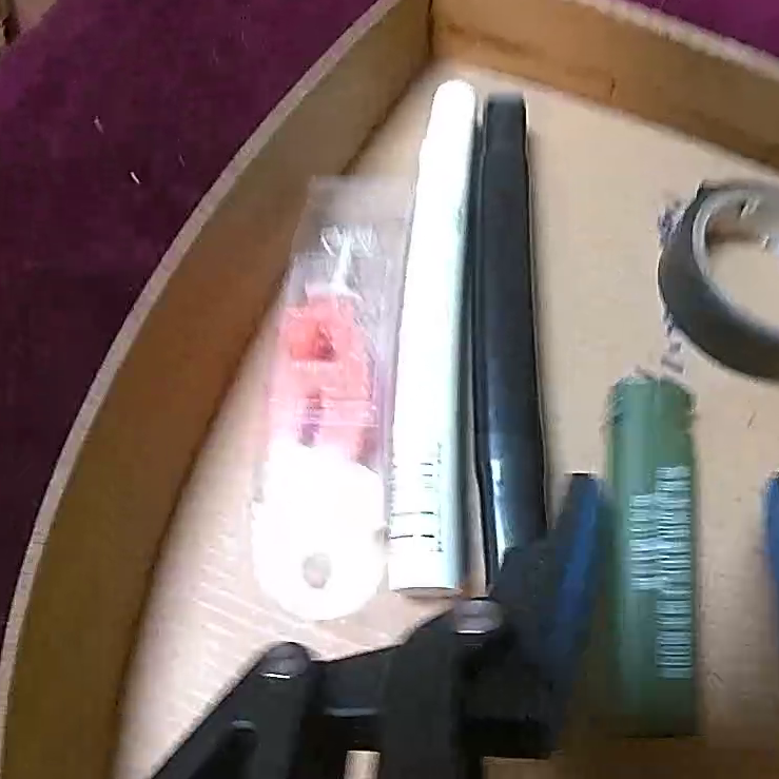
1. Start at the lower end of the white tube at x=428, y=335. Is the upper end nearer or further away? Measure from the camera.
further away
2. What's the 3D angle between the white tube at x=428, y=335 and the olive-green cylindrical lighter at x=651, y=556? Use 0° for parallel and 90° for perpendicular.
8°
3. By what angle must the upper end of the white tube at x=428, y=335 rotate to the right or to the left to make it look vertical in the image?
turn it 3° left
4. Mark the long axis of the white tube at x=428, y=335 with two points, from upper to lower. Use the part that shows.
x=454, y=79 and x=429, y=592
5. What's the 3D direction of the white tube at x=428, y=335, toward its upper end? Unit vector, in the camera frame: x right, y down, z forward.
x=0.06, y=-0.91, z=0.41
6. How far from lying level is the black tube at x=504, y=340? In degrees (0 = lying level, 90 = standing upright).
1°
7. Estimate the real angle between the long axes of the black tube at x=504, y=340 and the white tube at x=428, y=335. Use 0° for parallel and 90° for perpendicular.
1°
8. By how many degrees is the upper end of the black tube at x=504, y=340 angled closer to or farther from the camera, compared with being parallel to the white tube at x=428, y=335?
0°
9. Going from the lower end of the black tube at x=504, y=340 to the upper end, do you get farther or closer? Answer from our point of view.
farther
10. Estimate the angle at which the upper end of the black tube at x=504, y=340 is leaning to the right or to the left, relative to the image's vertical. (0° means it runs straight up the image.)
2° left
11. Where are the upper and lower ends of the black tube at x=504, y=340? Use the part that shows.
x=503, y=95 and x=522, y=584
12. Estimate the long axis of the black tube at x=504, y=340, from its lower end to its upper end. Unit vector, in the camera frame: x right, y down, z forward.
x=0.04, y=-0.90, z=0.42
